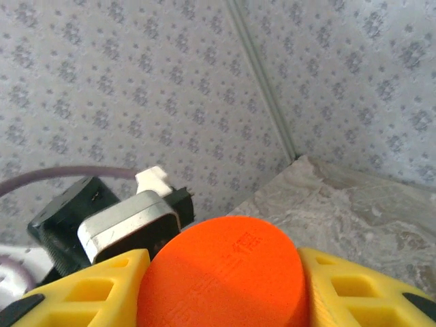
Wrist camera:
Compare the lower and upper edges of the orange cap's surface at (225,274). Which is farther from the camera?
upper
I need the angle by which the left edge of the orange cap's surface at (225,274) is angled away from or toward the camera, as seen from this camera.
away by 6 degrees
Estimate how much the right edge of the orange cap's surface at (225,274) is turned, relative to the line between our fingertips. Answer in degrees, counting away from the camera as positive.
-5
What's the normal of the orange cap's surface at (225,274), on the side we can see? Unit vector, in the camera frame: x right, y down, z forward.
[-0.11, -0.83, -0.55]
